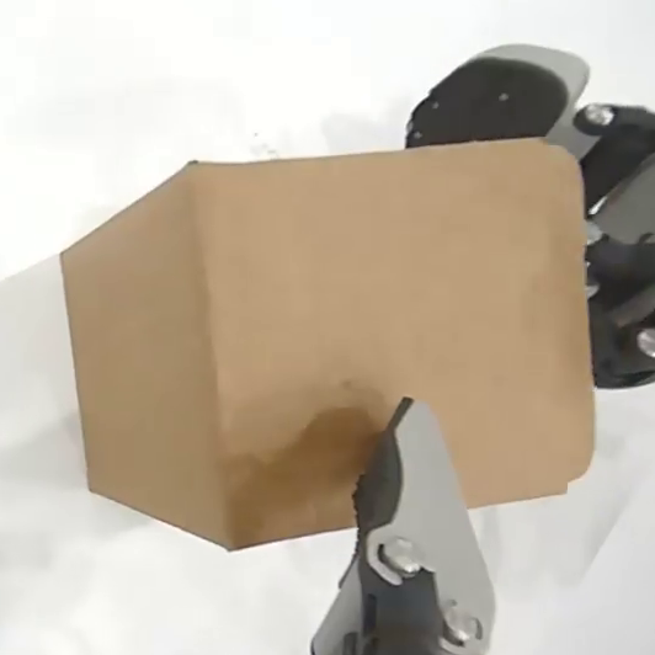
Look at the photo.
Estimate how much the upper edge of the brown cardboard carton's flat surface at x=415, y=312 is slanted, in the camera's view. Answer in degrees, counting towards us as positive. -4
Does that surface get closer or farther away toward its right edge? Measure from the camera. farther away
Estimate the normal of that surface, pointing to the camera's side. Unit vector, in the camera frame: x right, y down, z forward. x=0.55, y=-0.04, z=-0.84
